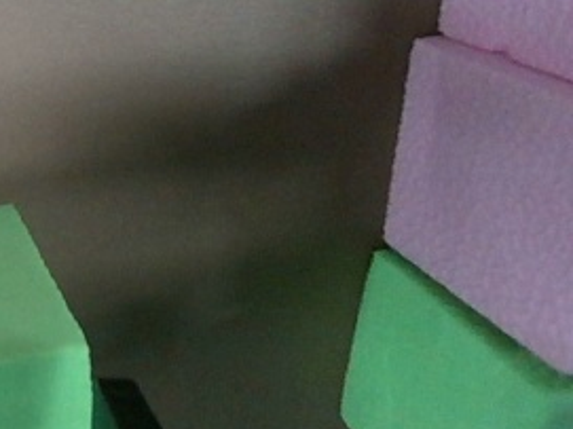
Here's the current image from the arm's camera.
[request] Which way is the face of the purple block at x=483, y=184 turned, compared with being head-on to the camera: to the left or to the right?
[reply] to the left
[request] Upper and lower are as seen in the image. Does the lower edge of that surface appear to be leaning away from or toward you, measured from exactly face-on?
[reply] away from me
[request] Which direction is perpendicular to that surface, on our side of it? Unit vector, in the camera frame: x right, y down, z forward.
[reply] x=-0.89, y=0.10, z=-0.44
